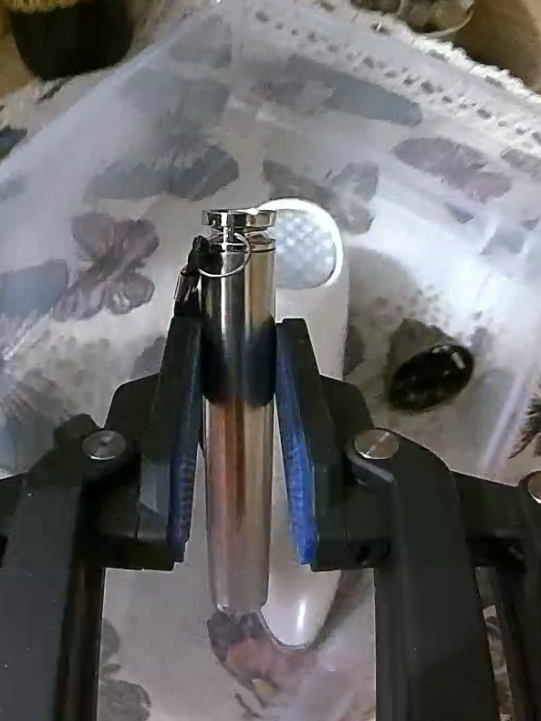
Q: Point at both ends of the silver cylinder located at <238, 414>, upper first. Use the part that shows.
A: <235, 211> and <240, 613>
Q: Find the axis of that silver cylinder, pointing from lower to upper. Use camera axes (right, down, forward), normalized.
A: x=-0.01, y=-0.97, z=-0.23
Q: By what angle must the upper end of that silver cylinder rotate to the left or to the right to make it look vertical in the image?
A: Turn it right by 1 degree
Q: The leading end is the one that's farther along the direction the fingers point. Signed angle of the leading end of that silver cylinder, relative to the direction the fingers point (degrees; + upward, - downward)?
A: 72
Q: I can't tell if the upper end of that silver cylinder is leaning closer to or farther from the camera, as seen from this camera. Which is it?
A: Closer
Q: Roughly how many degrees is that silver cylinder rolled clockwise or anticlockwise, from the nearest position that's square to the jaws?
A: Anticlockwise by 1 degree
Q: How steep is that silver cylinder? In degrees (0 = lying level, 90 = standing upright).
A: 37 degrees
